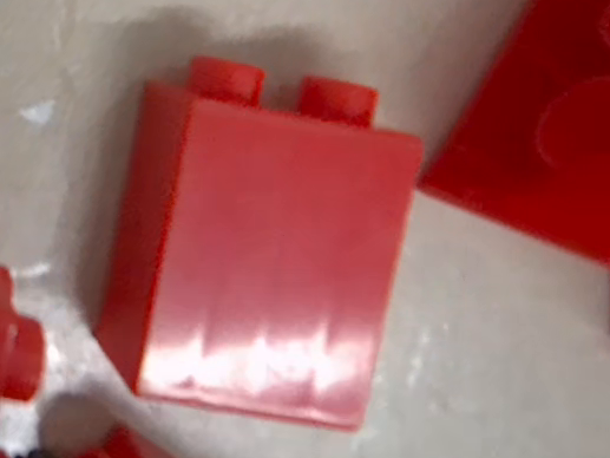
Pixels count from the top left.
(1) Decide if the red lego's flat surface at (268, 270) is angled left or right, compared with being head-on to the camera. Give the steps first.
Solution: Normal (right, down, forward): [0.48, 0.29, -0.83]
Result: Right
